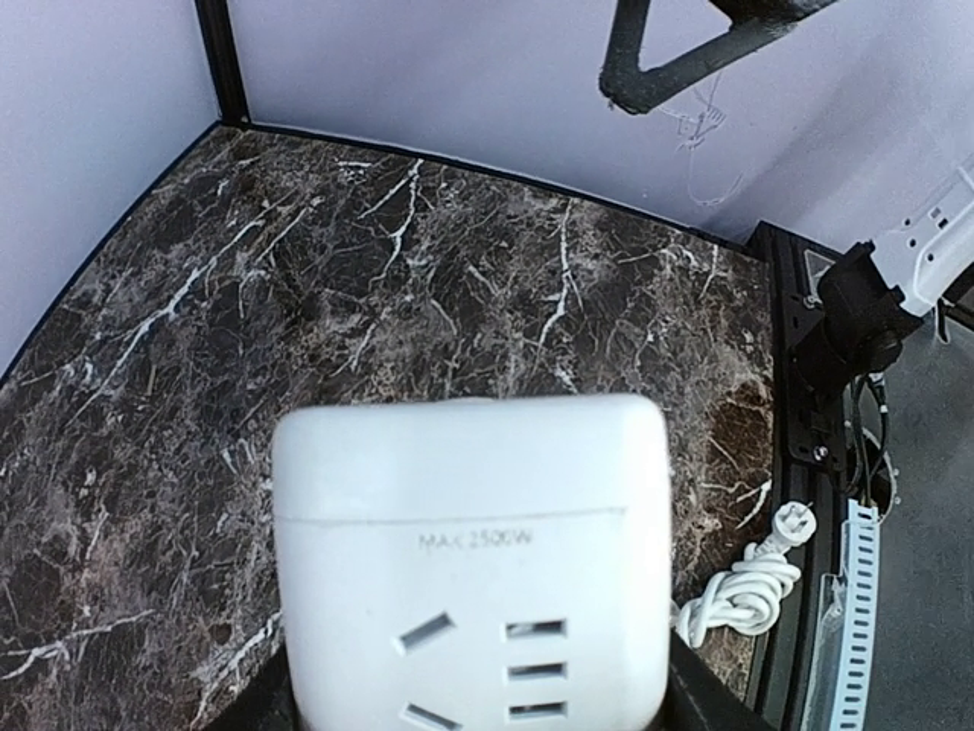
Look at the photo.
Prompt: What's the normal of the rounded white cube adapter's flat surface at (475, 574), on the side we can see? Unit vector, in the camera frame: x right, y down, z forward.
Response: [0.02, -0.14, -0.99]

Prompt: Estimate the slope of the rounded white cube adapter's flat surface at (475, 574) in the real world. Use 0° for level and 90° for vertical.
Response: 24°

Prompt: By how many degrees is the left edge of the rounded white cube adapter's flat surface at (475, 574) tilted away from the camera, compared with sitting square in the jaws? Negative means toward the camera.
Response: -1

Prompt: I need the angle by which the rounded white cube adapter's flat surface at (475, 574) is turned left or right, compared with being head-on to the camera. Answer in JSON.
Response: {"direction": "none", "degrees": 0}

